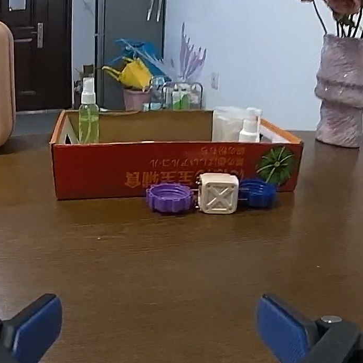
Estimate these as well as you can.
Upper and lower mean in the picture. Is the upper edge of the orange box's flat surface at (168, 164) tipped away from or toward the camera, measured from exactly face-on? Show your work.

Normal (right, down, forward): [0.22, 0.38, -0.90]
Result: toward

